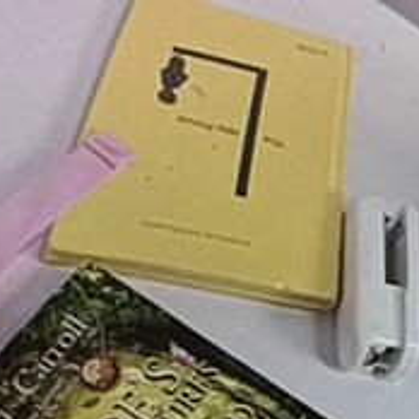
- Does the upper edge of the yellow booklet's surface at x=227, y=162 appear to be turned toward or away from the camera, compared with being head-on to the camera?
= away
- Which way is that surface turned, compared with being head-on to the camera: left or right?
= right
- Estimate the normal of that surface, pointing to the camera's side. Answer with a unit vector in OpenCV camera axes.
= [0.23, -0.65, -0.73]
